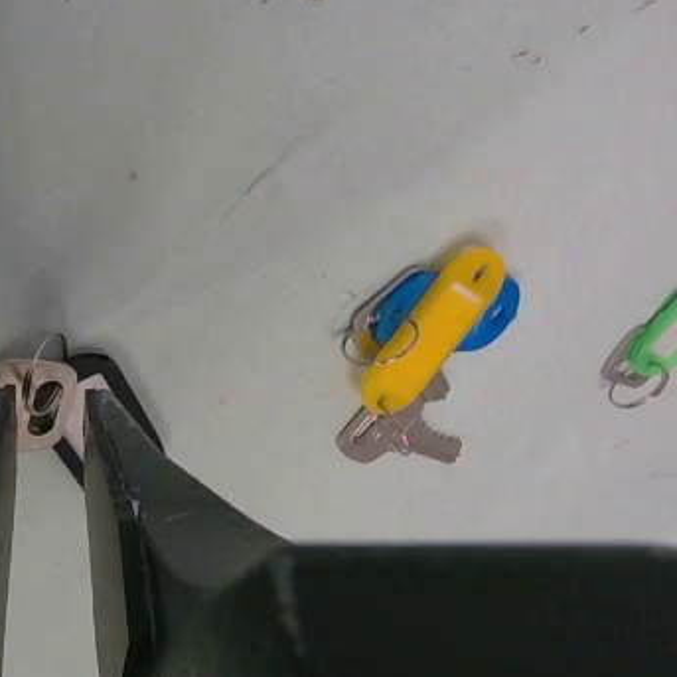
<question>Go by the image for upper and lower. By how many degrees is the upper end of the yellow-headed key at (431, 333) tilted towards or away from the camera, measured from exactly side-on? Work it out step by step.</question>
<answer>Ends: upper (494, 252); lower (371, 410)
Axis, lower to upper (right, down, forward): x=0.57, y=-0.82, z=-0.08
Result: Towards by 1 degree</answer>
